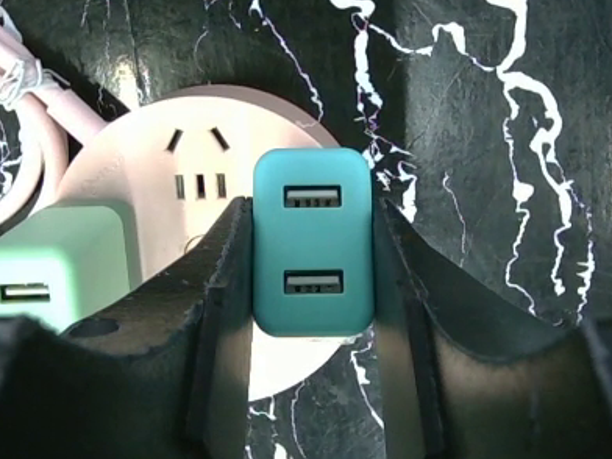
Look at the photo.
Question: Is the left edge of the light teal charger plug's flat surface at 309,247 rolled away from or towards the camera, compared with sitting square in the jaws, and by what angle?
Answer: away by 1°

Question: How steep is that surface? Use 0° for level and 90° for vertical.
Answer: 21°

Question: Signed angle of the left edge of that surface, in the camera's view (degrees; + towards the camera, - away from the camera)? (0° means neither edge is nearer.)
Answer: -2

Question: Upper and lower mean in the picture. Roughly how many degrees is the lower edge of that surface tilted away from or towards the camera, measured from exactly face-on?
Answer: towards by 1°

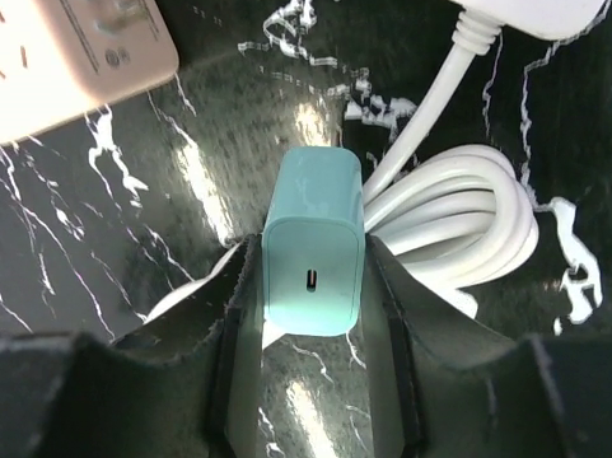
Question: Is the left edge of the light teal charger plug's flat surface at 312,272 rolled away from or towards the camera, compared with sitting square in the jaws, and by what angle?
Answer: away by 3°

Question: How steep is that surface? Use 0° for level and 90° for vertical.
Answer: 15°

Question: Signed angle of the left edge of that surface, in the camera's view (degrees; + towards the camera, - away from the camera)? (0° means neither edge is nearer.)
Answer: -5

